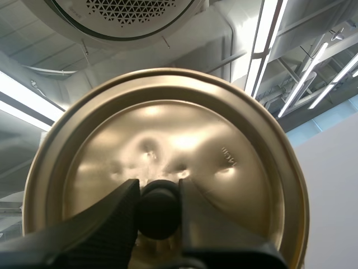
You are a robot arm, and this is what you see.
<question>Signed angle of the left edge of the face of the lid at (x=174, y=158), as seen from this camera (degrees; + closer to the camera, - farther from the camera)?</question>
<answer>-6</answer>
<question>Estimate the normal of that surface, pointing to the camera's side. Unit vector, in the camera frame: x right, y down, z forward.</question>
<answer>[-0.09, -0.10, -0.99]</answer>
